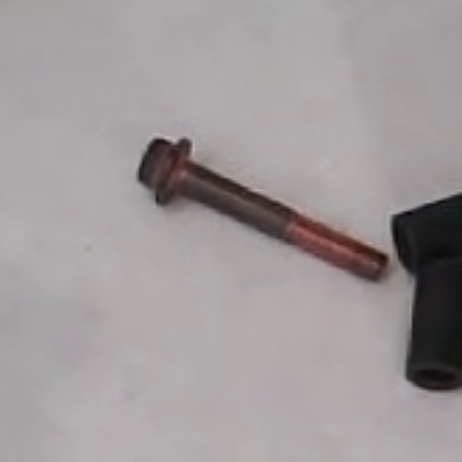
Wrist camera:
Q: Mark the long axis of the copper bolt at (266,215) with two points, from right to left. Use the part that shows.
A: (385,272) and (143,157)
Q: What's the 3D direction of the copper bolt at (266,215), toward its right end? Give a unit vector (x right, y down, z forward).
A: [0.89, 0.41, -0.17]
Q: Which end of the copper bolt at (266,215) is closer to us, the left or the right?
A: Right.
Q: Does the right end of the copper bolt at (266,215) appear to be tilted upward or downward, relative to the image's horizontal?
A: Down.
